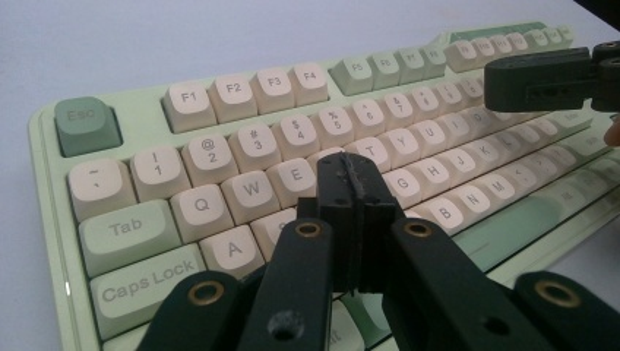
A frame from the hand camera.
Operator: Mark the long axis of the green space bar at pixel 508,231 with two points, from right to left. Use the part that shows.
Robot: 554,202 and 466,257
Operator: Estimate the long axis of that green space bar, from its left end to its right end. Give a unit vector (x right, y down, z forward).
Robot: [0.86, -0.28, 0.44]
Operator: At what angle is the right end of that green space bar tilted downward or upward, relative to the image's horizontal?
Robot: 32° upward
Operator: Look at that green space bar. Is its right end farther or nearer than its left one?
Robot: Farther
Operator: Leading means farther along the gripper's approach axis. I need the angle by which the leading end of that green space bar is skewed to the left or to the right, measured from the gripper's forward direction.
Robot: 60° to the right
